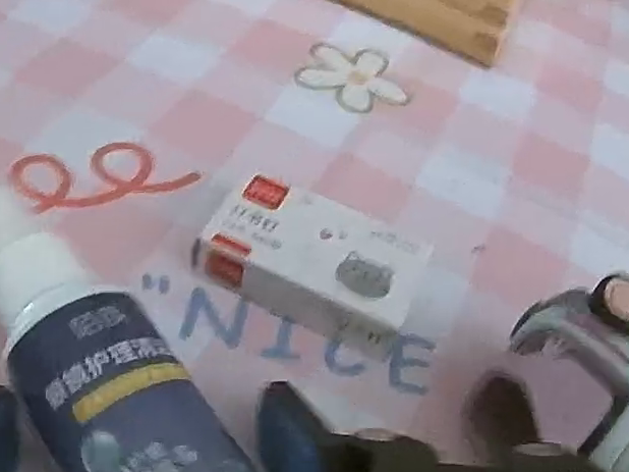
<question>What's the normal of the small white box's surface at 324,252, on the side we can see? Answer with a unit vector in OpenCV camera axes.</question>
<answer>x=0.17, y=-0.61, z=-0.77</answer>
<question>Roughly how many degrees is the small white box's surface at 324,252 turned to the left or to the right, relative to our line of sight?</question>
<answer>13 deg to the right.</answer>
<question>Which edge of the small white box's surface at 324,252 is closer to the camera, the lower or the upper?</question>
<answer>The lower edge.</answer>
